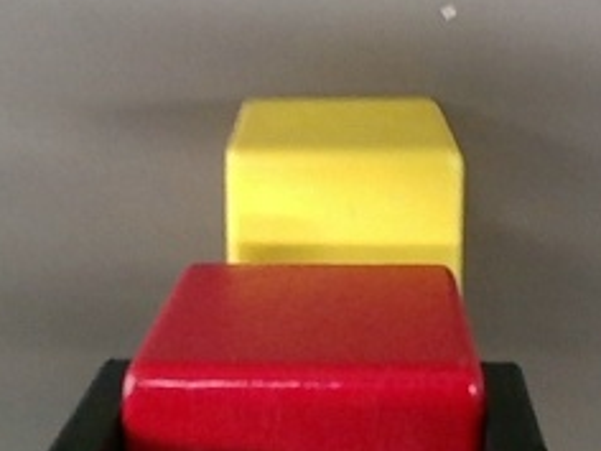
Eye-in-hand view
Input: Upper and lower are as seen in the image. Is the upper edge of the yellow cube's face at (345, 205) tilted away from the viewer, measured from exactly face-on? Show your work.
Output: Normal (right, down, forward): (-0.02, 0.24, -0.97)
Result: no
